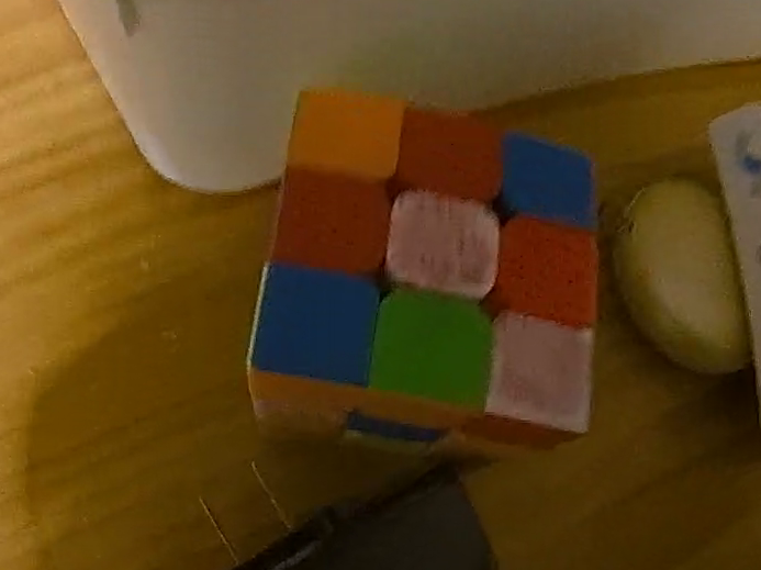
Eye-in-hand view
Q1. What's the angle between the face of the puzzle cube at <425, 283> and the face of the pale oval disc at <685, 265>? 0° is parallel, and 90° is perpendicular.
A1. 11°

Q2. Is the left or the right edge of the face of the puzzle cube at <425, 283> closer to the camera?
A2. left

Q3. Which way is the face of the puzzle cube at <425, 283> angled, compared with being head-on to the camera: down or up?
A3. up

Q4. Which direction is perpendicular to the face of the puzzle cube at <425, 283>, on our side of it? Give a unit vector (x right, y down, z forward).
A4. [0.18, -0.35, -0.92]

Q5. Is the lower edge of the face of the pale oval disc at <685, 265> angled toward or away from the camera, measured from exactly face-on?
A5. toward

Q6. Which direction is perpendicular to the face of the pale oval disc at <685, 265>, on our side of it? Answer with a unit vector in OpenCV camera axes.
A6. [0.00, -0.36, -0.93]

